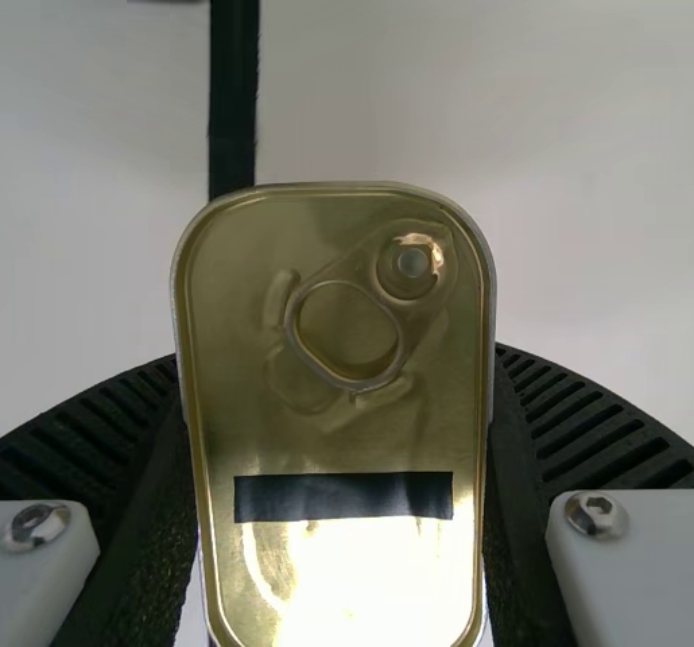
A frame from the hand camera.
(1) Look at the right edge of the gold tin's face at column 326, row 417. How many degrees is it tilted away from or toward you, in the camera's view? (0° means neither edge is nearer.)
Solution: 5 degrees toward me
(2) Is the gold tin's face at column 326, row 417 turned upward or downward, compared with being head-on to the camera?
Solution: downward
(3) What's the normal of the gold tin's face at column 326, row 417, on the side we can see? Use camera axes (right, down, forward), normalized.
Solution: (-0.06, 0.14, -0.99)
